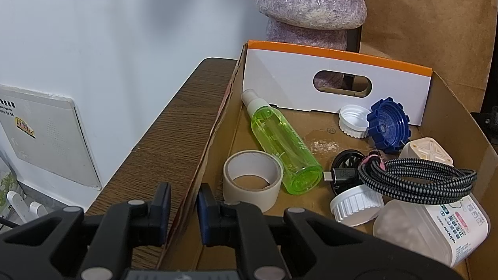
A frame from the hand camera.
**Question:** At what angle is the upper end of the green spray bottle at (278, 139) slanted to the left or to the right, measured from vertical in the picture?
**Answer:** to the left by 35 degrees

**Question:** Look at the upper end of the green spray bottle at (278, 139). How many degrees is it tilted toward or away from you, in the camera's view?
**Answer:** away from me by 41 degrees

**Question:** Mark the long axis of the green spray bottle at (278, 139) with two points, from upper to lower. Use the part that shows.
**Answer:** (244, 91) and (311, 188)

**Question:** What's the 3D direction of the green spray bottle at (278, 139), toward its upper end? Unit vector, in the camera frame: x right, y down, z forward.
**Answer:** x=-0.38, y=-0.63, z=0.67

